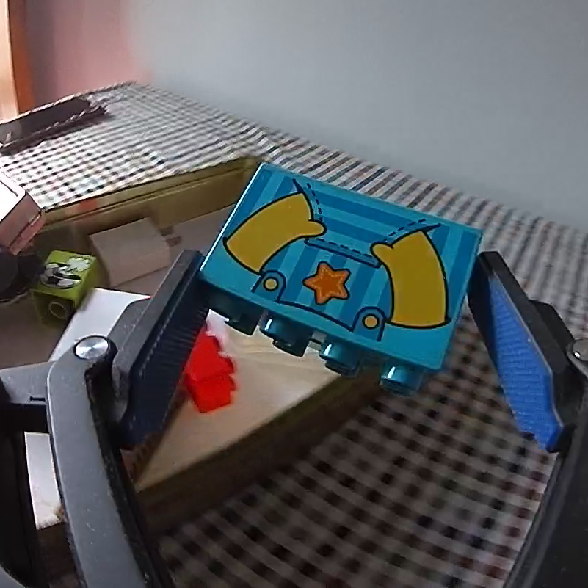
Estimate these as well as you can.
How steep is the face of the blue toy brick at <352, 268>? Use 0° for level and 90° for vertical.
27 deg

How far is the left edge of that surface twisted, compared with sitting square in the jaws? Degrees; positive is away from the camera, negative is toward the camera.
0

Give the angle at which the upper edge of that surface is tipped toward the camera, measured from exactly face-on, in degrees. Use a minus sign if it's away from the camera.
-25

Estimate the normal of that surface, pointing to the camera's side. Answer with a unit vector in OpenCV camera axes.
x=-0.08, y=-0.36, z=-0.93

